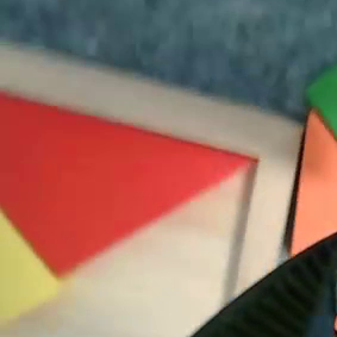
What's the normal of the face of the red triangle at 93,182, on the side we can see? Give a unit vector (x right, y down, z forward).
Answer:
[-0.39, 0.31, -0.87]
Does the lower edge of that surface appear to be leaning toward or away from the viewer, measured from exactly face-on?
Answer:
away
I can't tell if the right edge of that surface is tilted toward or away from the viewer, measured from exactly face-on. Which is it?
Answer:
toward
